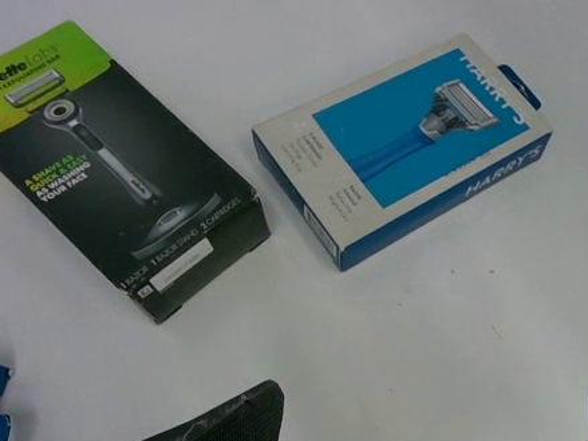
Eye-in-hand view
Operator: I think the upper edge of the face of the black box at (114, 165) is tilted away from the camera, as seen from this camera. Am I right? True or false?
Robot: true
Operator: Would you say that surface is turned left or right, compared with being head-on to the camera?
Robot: left
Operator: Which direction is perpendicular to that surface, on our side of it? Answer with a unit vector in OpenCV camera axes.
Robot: x=-0.10, y=-0.51, z=-0.86
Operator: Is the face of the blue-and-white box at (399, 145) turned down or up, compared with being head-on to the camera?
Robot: up
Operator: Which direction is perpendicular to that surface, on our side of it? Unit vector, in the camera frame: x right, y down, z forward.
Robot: x=-0.10, y=-0.51, z=-0.86
